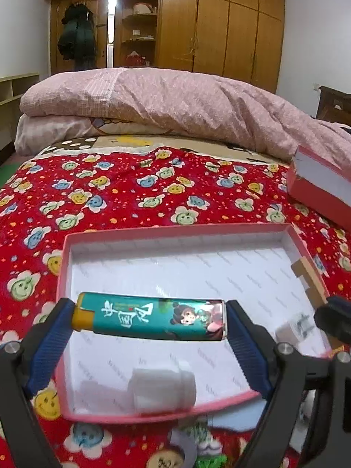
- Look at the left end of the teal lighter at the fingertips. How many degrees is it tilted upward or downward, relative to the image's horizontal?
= 5 degrees up
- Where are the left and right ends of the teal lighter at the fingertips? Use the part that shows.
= (73, 308) and (226, 322)
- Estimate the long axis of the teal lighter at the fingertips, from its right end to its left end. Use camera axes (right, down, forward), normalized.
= x=-1.00, y=-0.06, z=-0.01
